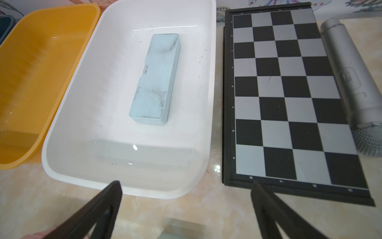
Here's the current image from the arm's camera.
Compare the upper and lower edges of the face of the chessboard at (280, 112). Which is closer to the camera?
The lower edge.
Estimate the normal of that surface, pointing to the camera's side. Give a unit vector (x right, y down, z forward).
(-0.13, -0.34, -0.93)
